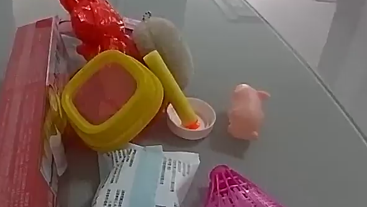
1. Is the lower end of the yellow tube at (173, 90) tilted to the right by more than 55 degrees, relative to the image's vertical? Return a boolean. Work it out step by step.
Ends: lower (195, 128); upper (150, 52)
Result: false
